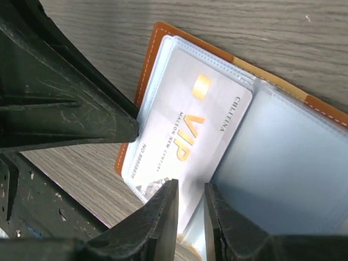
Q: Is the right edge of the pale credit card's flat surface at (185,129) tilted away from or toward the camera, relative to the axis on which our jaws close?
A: Toward the camera
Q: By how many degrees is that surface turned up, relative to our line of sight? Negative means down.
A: 1
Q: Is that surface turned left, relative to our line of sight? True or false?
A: True
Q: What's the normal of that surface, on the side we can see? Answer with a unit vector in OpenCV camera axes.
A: [-0.69, 0.00, -0.73]
